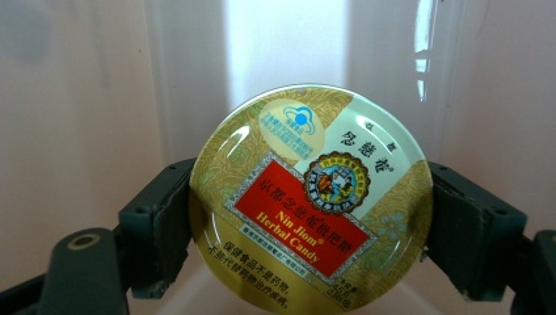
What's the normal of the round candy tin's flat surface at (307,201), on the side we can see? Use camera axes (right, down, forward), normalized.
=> x=-0.03, y=0.19, z=-0.98
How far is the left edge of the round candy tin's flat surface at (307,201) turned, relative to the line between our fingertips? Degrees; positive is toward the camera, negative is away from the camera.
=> -2
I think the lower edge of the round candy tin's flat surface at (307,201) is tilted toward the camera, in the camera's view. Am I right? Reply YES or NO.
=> NO
